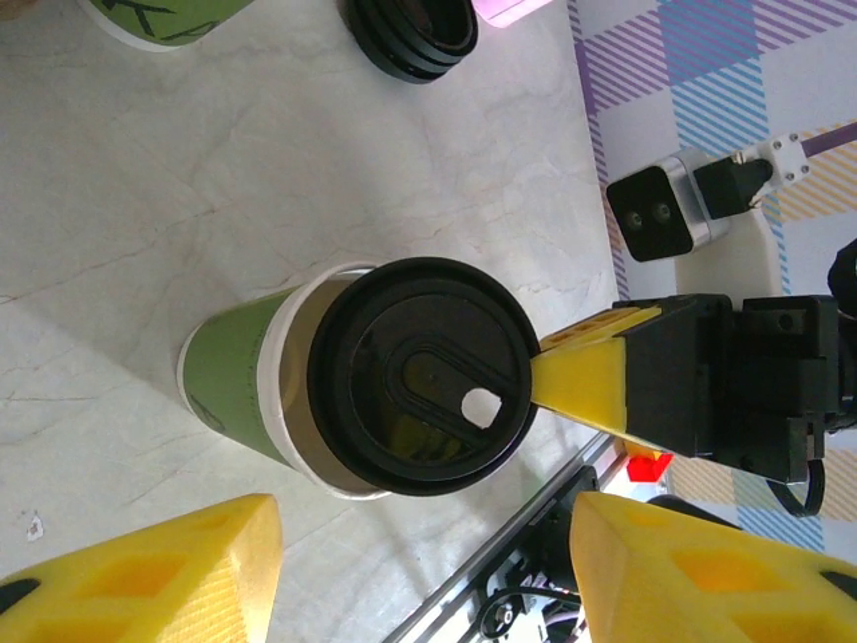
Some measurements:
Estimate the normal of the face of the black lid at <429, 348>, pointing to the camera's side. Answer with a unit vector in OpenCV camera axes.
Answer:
[0.33, -0.06, -0.94]
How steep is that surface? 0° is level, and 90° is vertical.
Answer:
28 degrees
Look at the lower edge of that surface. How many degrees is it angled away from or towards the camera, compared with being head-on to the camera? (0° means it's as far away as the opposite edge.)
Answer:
1 degree towards the camera
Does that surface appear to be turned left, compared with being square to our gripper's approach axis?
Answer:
no
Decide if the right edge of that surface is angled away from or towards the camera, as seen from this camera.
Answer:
away from the camera
